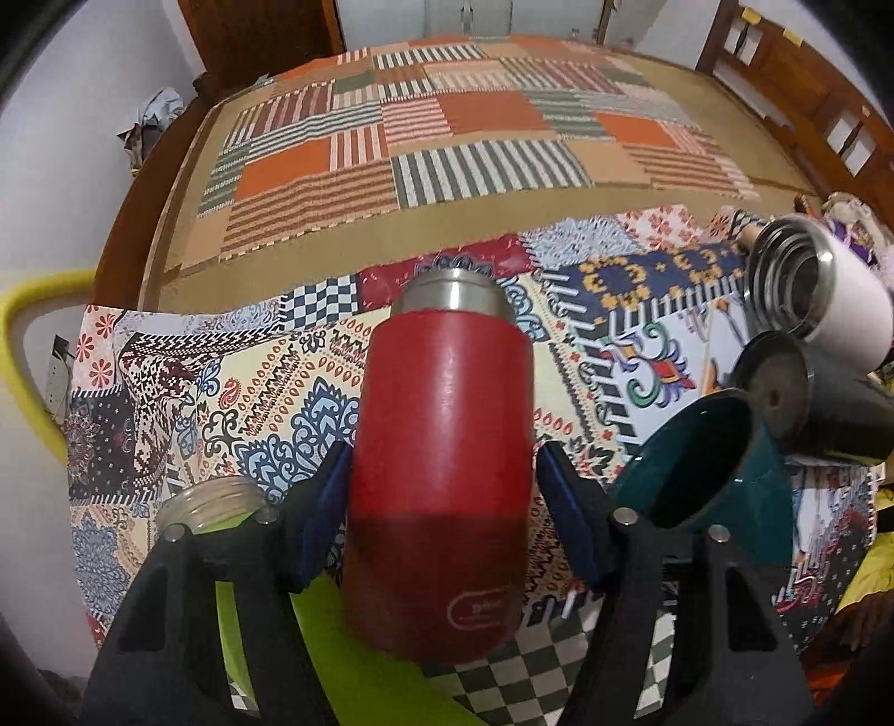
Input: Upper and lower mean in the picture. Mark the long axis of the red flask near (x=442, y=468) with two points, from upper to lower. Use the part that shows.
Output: (x=449, y=269) and (x=436, y=662)
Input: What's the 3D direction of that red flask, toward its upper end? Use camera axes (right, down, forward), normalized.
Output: [0.03, -0.95, 0.31]
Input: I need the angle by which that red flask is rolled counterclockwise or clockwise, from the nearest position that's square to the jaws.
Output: 2 degrees clockwise.
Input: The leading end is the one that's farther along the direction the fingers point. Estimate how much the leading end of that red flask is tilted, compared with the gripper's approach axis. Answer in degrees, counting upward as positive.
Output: 56
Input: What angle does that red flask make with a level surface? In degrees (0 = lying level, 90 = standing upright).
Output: 0 degrees.
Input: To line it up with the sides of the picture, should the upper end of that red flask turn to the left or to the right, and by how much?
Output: Turn it 2 degrees to the left.
